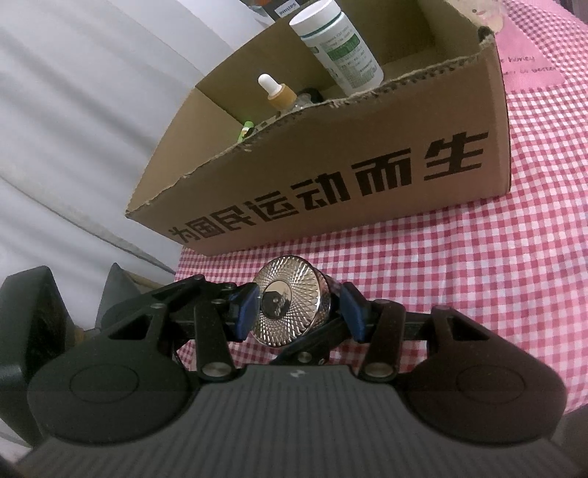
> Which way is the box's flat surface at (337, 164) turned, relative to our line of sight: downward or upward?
downward
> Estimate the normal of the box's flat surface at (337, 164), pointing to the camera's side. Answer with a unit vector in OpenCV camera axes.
(-0.11, 0.92, -0.38)
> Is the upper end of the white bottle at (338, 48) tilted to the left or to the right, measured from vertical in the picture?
to the left
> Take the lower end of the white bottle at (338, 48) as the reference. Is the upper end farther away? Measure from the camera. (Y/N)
N
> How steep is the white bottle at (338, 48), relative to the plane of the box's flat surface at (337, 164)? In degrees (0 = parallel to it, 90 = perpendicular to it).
4°
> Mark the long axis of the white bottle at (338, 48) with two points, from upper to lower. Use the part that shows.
(307, 7) and (367, 91)
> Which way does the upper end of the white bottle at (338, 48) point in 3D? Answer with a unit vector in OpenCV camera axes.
(-0.60, -0.42, -0.68)
